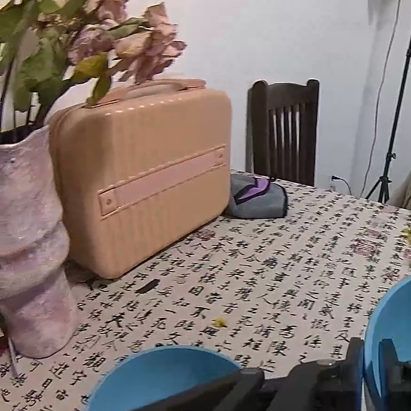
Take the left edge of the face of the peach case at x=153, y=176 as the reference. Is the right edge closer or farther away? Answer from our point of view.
farther away
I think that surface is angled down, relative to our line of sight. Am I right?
yes
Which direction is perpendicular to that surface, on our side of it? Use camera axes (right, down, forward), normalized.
(0.74, 0.22, -0.63)
